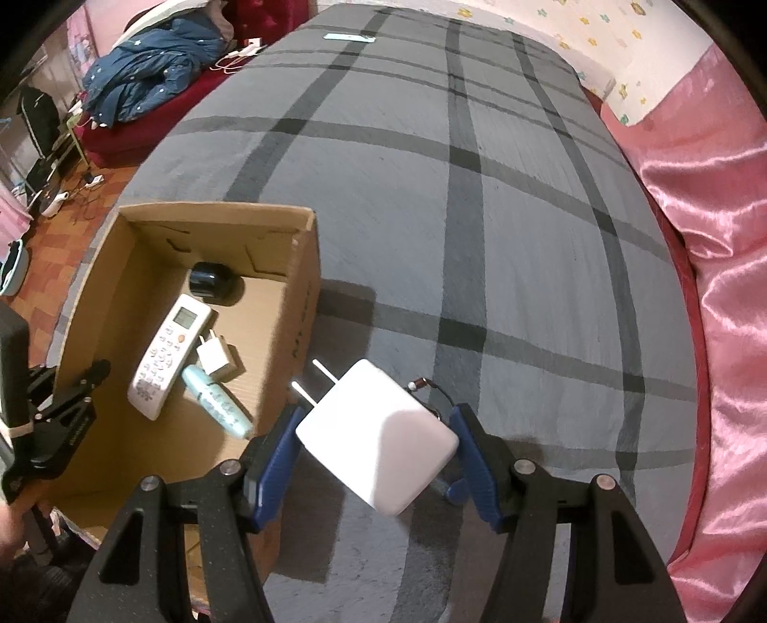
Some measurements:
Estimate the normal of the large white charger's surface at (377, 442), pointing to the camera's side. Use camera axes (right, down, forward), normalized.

(-0.01, -0.37, -0.93)

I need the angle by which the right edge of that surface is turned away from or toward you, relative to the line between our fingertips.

2 degrees toward me

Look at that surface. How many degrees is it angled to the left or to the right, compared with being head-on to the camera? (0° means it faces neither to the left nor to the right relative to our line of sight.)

2 degrees to the left

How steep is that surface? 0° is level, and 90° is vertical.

9 degrees

